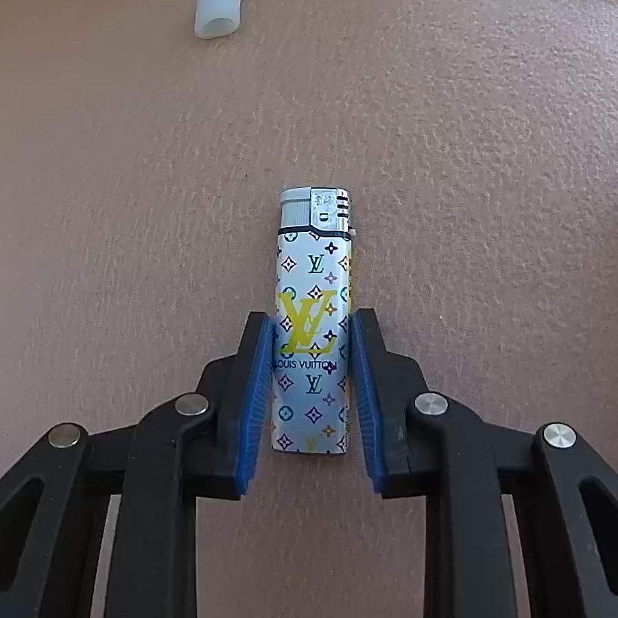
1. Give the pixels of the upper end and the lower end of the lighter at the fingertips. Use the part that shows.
318,187 and 306,454
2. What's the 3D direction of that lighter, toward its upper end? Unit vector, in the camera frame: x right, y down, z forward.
(0.04, -1.00, 0.09)
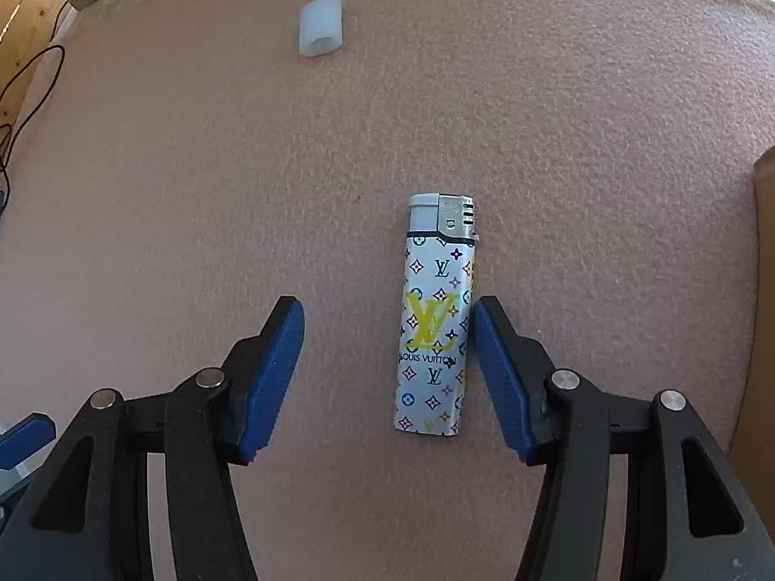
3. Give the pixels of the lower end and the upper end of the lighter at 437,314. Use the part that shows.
425,434 and 444,193
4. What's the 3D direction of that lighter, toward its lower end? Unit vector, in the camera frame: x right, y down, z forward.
(-0.07, 1.00, 0.06)
